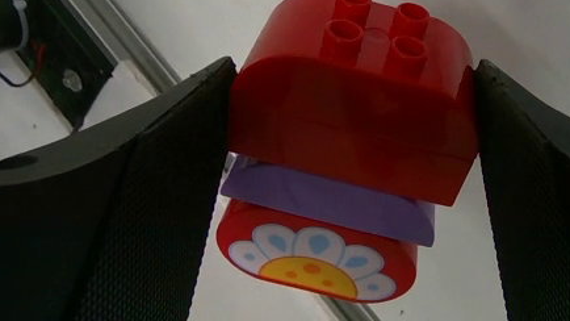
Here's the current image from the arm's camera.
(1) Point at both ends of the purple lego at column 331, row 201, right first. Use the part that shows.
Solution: column 436, row 227 and column 226, row 174
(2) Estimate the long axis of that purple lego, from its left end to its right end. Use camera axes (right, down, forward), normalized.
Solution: [0.96, 0.26, -0.04]
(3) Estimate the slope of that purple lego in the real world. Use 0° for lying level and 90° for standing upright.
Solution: 24°
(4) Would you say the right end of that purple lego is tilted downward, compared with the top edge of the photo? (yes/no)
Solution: Yes
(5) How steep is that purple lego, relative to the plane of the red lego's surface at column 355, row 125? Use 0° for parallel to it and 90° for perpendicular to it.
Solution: 0°
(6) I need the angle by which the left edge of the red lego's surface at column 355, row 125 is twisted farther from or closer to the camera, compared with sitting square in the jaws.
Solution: 5° farther
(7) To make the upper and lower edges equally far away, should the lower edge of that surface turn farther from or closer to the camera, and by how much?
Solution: Turn it 42° closer to the camera
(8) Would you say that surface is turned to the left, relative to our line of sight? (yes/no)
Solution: Yes
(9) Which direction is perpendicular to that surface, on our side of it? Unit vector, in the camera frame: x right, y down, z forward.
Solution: [-0.22, 0.71, -0.67]
